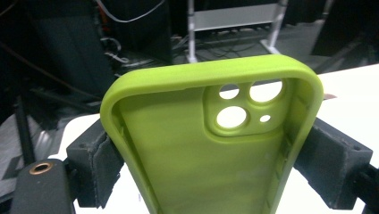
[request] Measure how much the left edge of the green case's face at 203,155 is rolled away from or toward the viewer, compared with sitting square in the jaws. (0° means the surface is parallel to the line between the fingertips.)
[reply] 2 degrees toward.
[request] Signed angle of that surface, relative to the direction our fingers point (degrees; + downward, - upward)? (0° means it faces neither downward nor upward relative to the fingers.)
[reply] 17
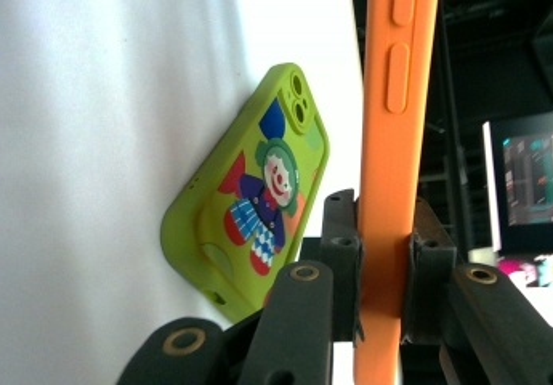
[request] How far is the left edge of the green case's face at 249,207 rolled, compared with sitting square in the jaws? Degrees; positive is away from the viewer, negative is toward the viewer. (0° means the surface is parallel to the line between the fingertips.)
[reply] -69
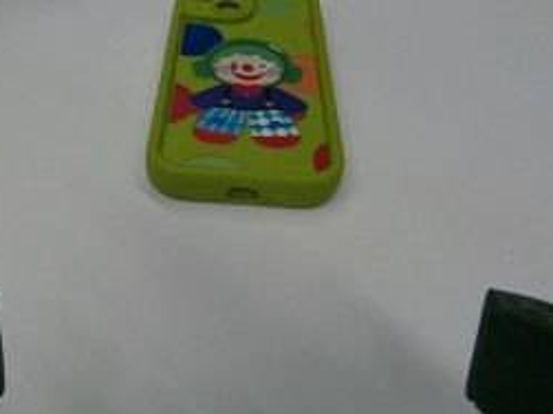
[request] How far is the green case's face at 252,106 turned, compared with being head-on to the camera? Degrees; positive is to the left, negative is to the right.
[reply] -9
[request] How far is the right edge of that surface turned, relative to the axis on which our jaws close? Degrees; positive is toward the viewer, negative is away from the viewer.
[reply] 0
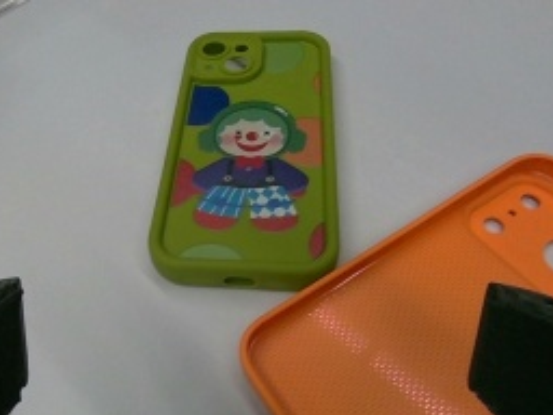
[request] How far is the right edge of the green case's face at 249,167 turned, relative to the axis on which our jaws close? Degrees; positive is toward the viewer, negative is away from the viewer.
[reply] 6
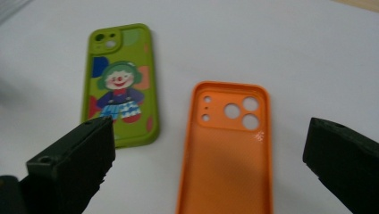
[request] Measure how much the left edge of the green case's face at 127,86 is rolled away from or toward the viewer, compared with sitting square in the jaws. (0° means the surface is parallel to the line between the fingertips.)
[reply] 4 degrees away.
